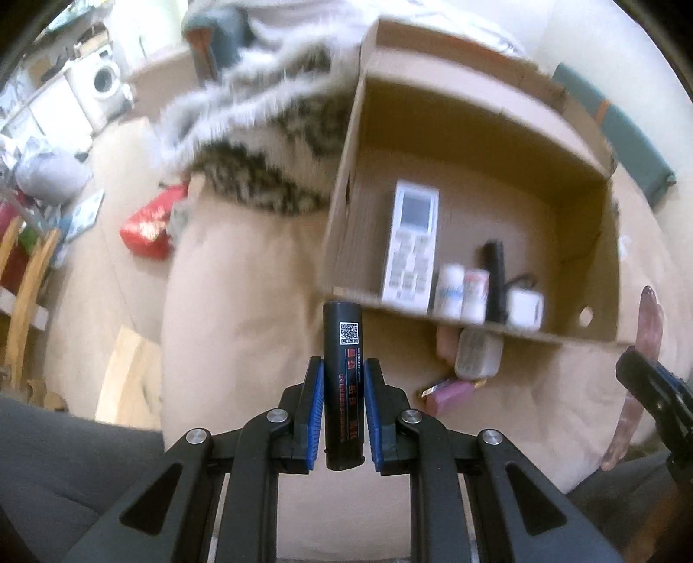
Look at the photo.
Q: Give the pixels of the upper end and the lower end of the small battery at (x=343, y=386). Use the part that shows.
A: (x=343, y=301) and (x=343, y=470)
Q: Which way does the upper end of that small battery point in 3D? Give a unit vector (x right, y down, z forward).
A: x=0.00, y=-0.97, z=0.25
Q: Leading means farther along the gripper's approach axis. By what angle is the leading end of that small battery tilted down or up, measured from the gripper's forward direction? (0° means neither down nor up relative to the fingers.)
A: up by 63 degrees
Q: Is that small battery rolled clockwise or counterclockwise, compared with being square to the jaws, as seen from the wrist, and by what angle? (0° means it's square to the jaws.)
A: 0 degrees
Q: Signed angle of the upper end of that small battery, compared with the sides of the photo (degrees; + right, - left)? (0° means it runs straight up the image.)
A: 0
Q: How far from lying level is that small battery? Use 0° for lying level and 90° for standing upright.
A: 12 degrees
